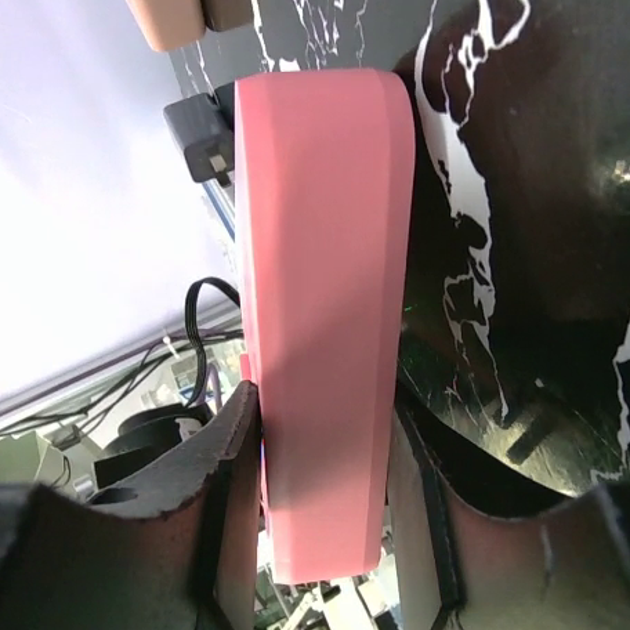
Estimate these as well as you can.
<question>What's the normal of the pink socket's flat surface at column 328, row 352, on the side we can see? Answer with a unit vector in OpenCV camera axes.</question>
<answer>[0.10, 0.51, -0.85]</answer>
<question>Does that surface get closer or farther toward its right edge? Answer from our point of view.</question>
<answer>farther</answer>
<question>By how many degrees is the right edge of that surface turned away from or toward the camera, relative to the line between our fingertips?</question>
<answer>away from the camera by 7°</answer>
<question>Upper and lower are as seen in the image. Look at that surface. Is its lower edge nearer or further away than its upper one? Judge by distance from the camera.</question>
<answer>further away</answer>
